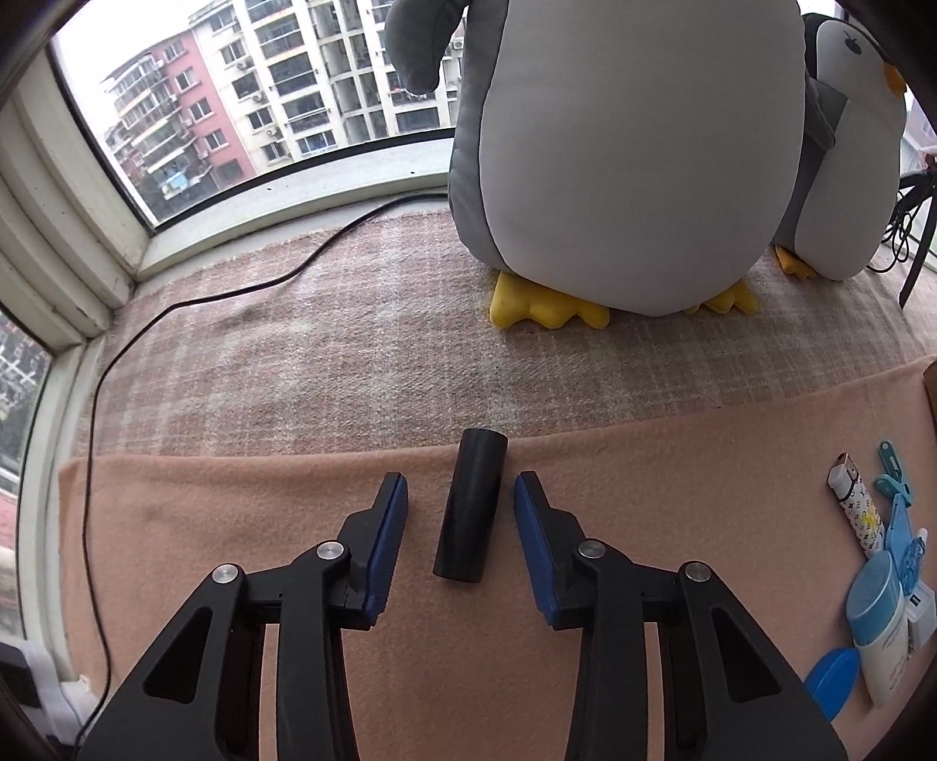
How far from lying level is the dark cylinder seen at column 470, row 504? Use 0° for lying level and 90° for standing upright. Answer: 3 deg
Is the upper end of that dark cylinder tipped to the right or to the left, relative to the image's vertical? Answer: To the right
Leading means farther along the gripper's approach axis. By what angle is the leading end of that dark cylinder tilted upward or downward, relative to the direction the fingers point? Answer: Upward by 52 deg
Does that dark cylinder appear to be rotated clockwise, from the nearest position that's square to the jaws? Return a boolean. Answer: True
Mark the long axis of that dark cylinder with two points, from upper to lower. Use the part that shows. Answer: column 484, row 429 and column 454, row 580
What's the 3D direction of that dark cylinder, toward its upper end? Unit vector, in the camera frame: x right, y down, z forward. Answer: (0.19, -0.89, 0.41)
